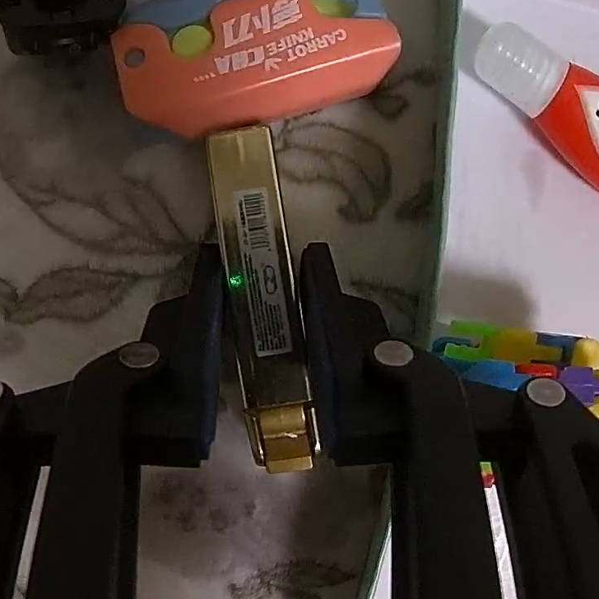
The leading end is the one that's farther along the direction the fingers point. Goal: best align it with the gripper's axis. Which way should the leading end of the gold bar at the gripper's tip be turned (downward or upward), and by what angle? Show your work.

Ends: upper [238, 129]; lower [290, 472]
Axis, lower to upper (right, down, forward): [-0.16, -0.99, -0.06]
Fingers: [-0.08, -0.56, 0.82]
Result: turn it downward by 59 deg

